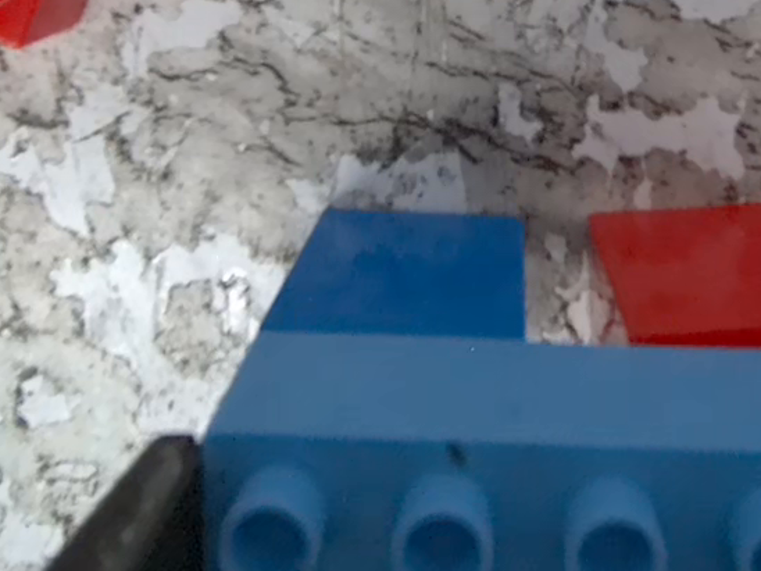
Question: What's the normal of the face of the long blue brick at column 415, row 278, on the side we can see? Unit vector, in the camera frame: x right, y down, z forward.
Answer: x=0.03, y=-0.91, z=-0.41

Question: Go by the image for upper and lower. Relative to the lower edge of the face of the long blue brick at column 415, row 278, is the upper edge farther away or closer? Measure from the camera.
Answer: farther away

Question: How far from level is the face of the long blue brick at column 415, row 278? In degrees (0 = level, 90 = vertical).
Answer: 89°

